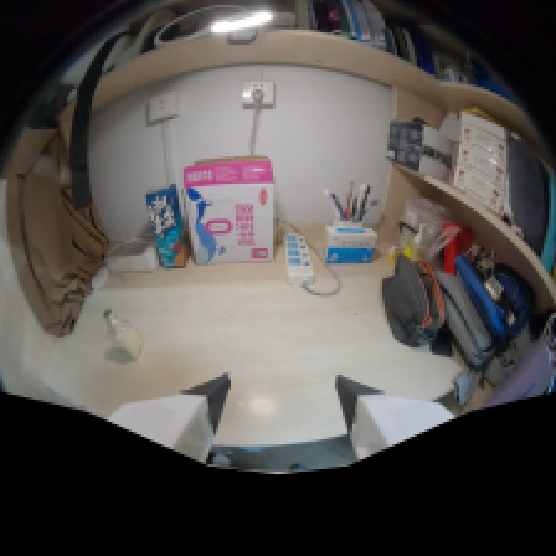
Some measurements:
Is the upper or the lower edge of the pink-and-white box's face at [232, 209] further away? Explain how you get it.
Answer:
Normal (right, down, forward): x=0.09, y=0.62, z=-0.78
Result: Lower.
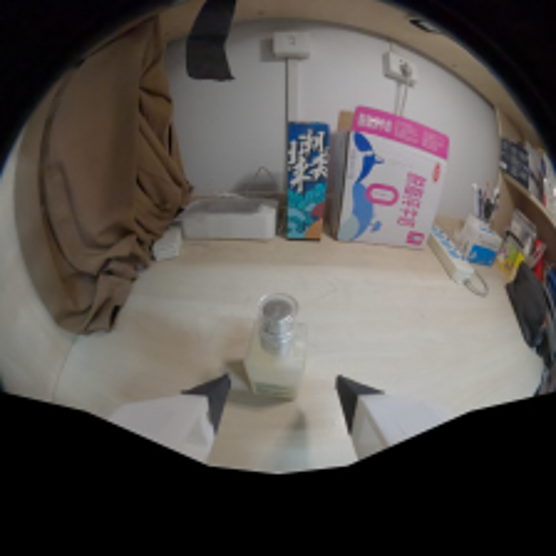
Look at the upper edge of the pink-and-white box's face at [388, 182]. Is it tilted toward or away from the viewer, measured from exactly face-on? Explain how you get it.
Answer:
Normal (right, down, forward): x=-0.08, y=0.64, z=-0.77
Result: Toward.
